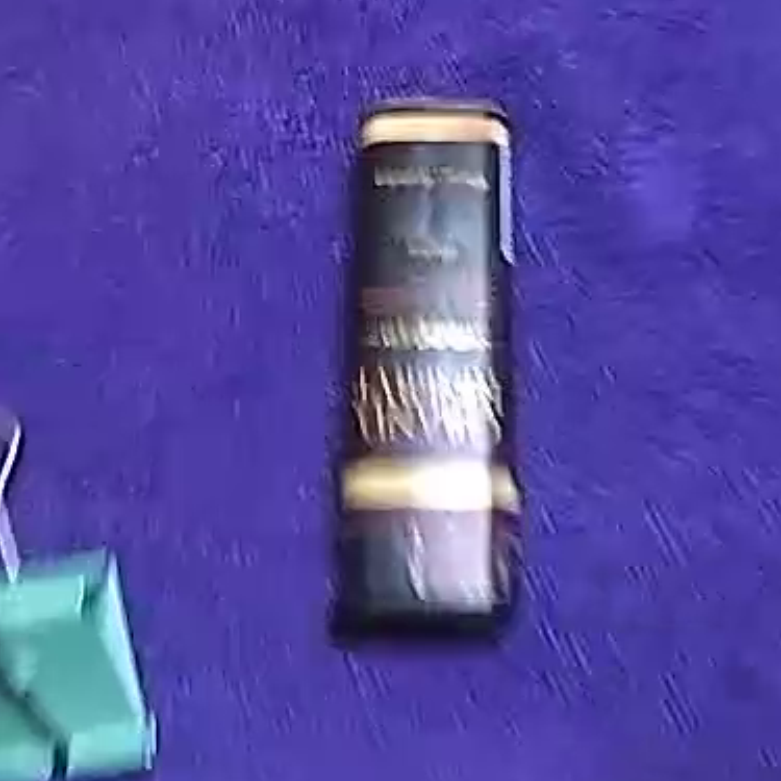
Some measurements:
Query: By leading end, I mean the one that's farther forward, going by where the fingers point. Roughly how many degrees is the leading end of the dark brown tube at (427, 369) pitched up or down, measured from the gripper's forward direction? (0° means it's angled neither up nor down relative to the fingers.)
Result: Up by 36 degrees
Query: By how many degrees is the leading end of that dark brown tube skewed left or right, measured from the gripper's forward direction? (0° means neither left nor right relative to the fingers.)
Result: Right by 2 degrees
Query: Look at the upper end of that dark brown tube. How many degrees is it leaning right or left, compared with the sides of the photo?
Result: Right by 2 degrees
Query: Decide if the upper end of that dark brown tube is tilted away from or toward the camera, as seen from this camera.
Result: Away
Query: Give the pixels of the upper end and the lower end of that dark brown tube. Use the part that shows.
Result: (435, 101) and (419, 636)
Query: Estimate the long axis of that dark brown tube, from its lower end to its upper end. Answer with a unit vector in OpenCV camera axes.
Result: (0.04, -0.93, 0.35)
